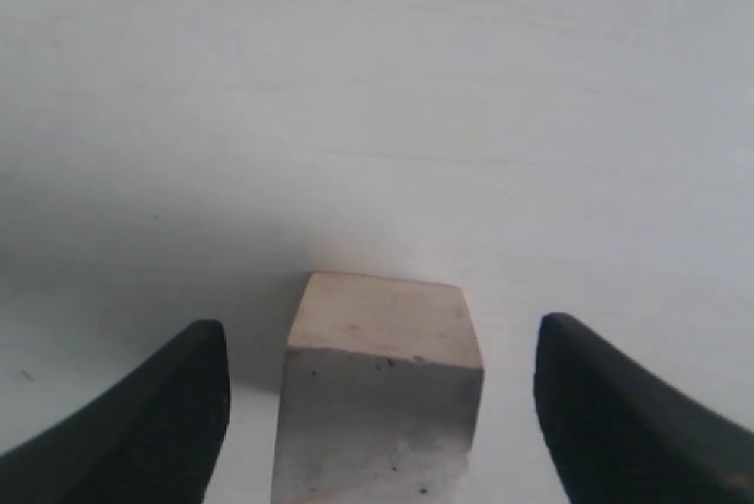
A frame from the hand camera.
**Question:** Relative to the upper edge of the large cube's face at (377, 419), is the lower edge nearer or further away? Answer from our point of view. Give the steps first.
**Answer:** Normal (right, down, forward): (-0.05, 0.35, -0.94)
Result: further away

